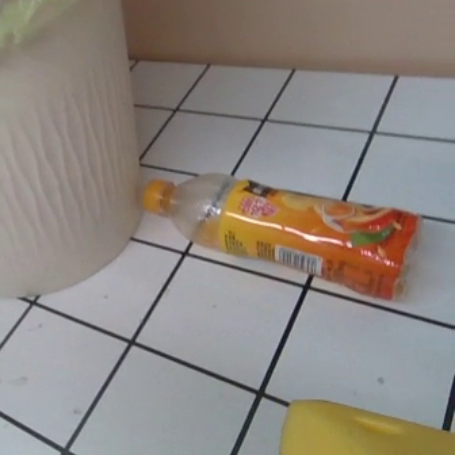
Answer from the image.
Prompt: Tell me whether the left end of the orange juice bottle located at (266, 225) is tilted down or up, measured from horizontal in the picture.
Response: up

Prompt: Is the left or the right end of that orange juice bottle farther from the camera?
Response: left

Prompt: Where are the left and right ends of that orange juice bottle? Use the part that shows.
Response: (144, 193) and (413, 262)

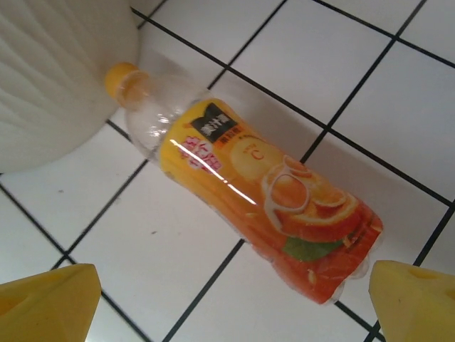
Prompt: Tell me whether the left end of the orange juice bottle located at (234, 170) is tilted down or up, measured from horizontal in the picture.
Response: up

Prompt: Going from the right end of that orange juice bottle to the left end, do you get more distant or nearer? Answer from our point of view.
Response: more distant

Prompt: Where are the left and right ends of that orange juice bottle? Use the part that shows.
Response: (109, 71) and (360, 269)

